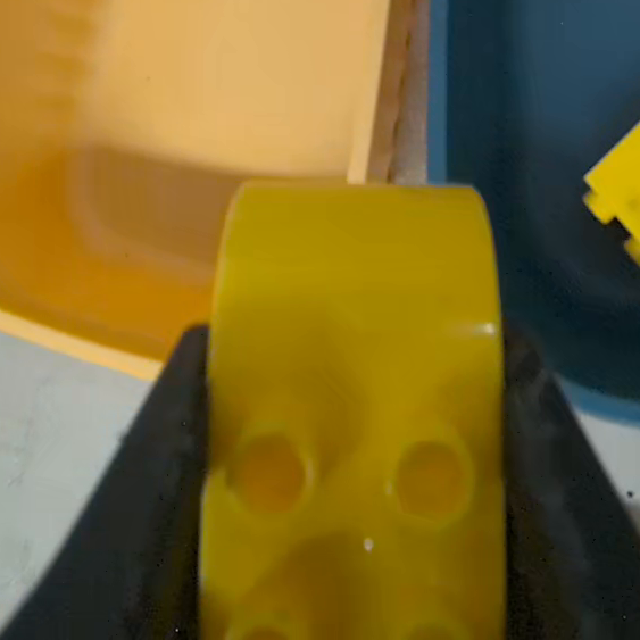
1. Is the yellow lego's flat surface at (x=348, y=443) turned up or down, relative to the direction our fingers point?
Up.
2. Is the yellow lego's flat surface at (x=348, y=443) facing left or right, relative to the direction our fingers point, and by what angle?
Left by 2°.
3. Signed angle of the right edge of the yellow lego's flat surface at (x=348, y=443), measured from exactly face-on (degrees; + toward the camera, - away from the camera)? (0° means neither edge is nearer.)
1
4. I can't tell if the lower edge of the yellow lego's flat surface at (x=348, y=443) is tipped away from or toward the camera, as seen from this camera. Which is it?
Away.
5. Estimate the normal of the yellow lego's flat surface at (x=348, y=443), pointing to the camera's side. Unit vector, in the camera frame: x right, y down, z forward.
x=-0.05, y=0.12, z=-0.99
